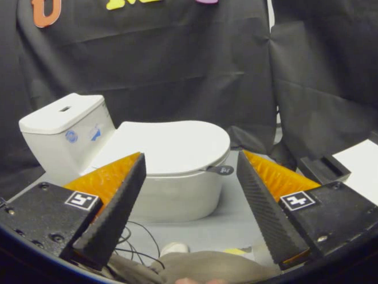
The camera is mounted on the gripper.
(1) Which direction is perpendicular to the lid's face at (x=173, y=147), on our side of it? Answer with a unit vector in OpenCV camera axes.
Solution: [-0.10, -0.81, -0.57]
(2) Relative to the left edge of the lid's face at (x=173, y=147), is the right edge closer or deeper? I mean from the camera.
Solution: Closer
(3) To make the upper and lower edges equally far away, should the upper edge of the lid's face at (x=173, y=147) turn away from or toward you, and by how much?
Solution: Turn it 54° toward me
